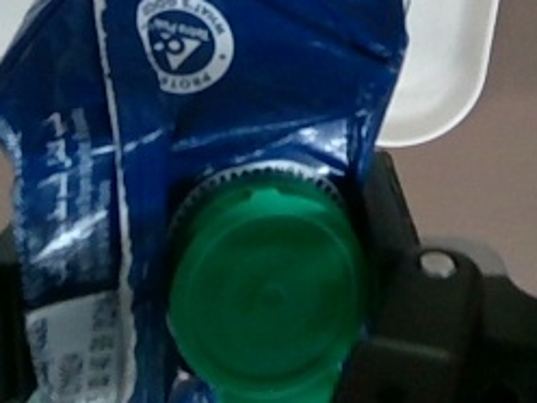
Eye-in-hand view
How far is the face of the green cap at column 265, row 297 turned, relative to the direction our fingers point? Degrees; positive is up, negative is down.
5
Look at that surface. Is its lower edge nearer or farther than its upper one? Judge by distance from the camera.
farther
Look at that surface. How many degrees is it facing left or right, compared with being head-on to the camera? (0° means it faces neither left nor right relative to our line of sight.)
right by 6 deg
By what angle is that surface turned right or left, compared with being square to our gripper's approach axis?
right by 5 deg
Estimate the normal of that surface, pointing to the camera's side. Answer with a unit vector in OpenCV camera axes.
[0.09, 0.38, -0.92]
